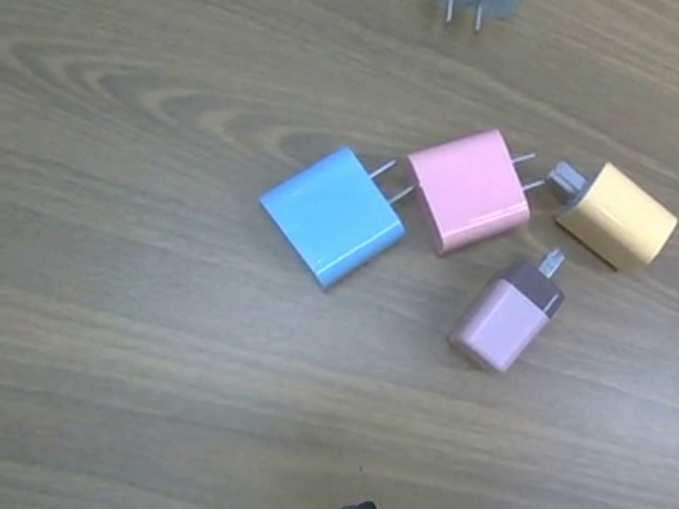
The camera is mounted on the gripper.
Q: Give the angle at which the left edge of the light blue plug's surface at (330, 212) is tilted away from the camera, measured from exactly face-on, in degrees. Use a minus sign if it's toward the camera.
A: -2
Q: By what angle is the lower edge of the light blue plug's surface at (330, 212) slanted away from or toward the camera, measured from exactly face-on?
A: 12 degrees toward
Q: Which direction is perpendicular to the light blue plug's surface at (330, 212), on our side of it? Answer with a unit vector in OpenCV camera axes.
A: x=0.03, y=-0.16, z=-0.99
